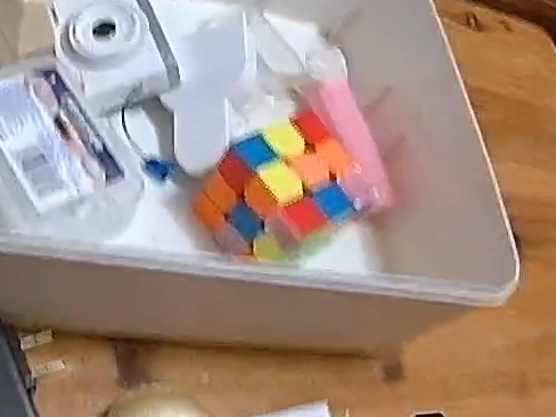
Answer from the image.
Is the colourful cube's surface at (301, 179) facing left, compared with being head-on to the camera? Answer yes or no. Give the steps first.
Normal (right, down, forward): x=0.41, y=-0.51, z=-0.76
Result: no

